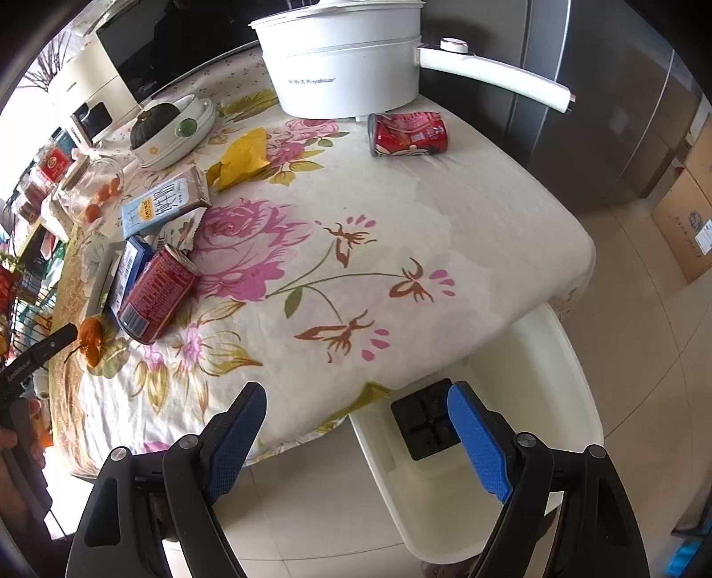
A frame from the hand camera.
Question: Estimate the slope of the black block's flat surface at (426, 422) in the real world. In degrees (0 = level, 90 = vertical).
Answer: 9°

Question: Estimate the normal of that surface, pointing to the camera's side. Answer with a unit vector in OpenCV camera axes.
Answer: (-0.27, -0.45, -0.85)

